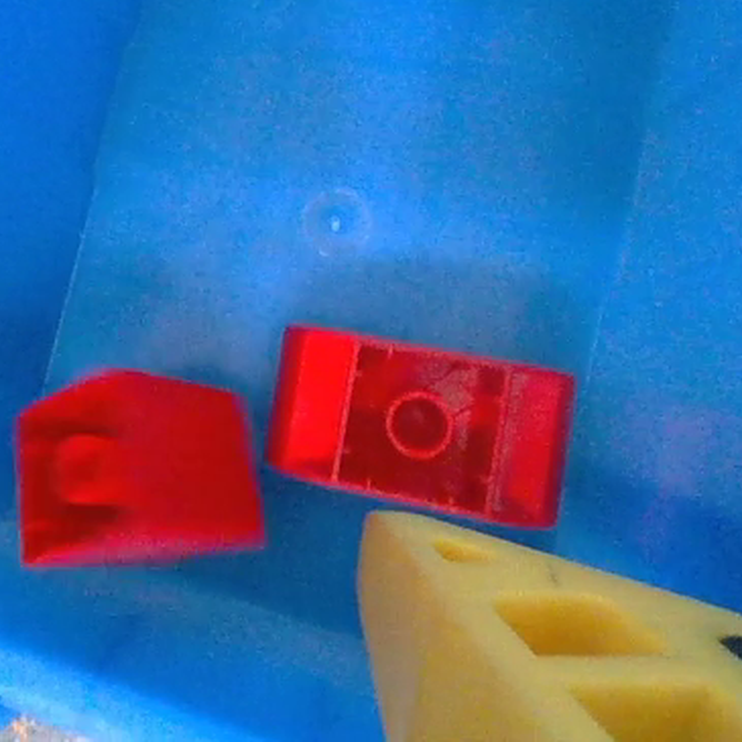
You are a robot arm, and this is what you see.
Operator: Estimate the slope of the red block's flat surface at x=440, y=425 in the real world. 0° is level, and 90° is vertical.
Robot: 2°
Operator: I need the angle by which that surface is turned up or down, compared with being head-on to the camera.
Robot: 3° down
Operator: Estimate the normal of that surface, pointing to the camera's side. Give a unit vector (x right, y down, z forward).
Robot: (0.02, 0.00, -1.00)
